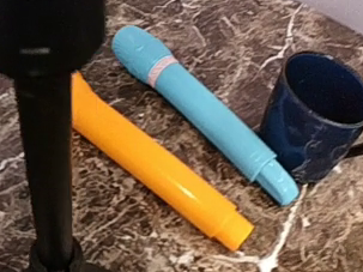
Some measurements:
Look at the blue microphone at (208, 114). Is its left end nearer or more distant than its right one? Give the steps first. Ends: left (118, 33); right (294, 199)
Axis, right to left (right, down, forward): (-0.67, -0.66, 0.34)
Result: more distant
